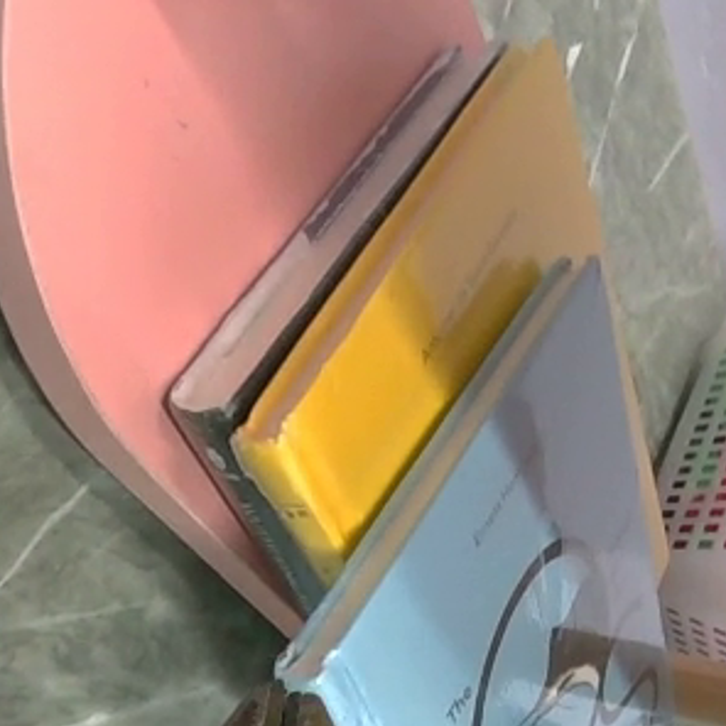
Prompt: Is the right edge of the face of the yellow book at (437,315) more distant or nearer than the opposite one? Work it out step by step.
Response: Normal (right, down, forward): x=0.80, y=-0.01, z=-0.59
Result: More distant

